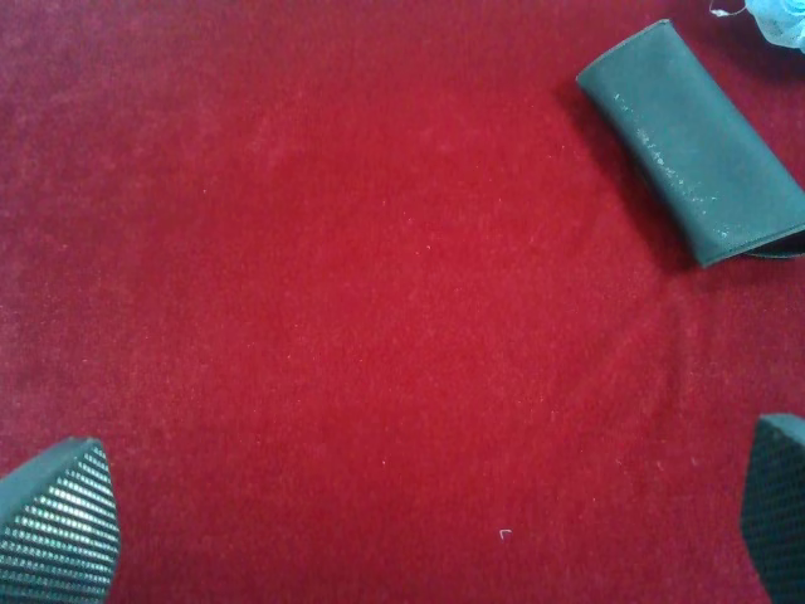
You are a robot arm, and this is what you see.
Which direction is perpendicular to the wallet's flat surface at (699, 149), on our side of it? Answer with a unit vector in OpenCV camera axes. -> [-0.23, -0.47, -0.85]
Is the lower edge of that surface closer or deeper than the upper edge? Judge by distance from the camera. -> Closer.
